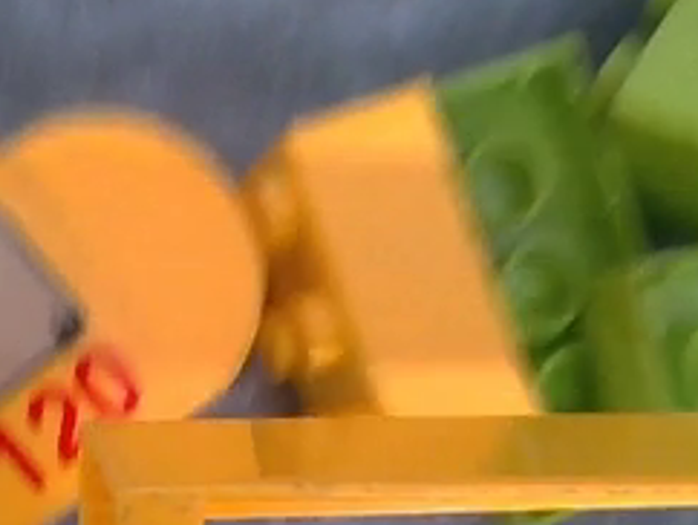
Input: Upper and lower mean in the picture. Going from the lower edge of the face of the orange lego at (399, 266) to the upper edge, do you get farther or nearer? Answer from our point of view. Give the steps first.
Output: Normal (right, down, forward): x=0.31, y=-0.16, z=-0.94
Result: Farther
